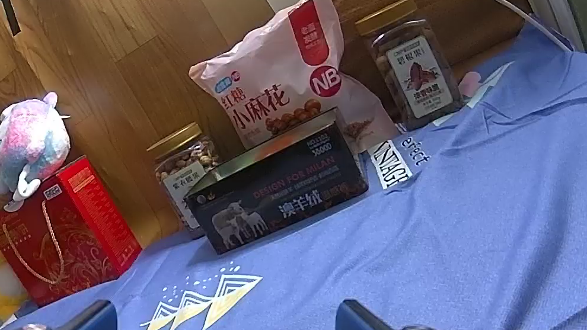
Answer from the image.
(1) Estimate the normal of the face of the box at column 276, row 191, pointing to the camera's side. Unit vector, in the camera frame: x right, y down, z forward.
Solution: x=-0.11, y=0.27, z=-0.96
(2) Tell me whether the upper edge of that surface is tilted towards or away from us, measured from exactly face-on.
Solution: towards us
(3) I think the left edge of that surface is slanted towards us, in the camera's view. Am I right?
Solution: no
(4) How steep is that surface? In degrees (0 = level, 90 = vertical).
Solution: 85 deg
